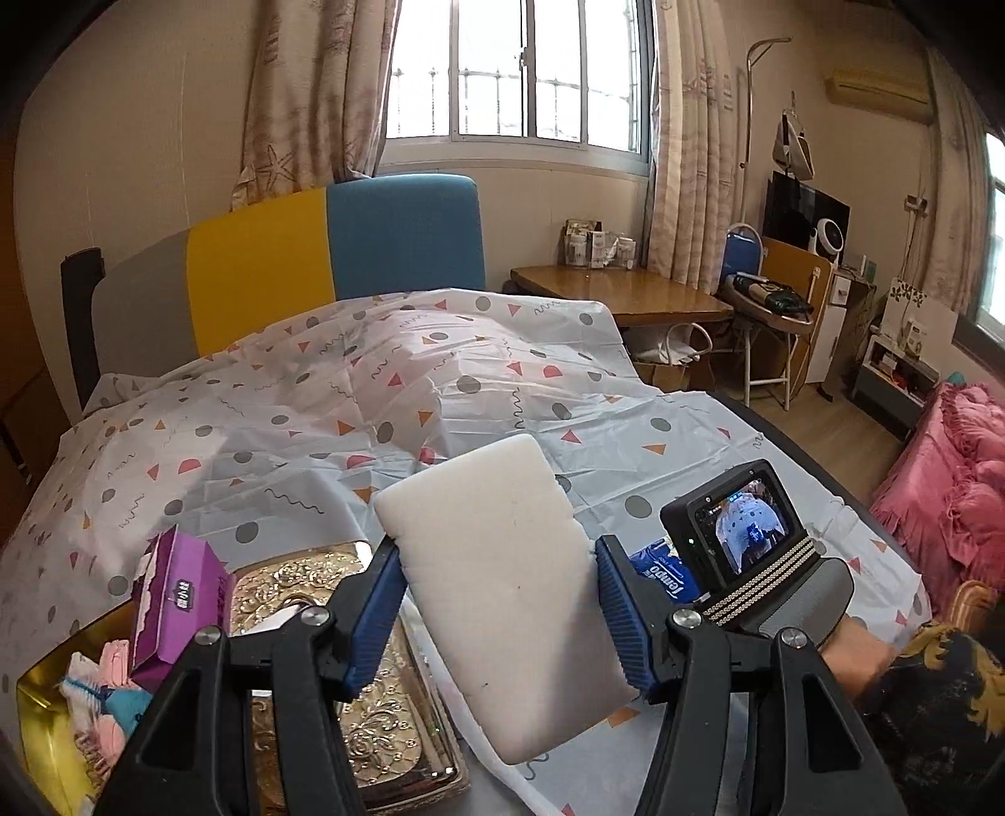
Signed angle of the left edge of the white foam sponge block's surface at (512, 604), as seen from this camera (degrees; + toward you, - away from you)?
6
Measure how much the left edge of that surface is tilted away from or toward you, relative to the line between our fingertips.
toward by 3°
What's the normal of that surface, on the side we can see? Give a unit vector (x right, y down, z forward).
x=0.08, y=-0.48, z=-0.88
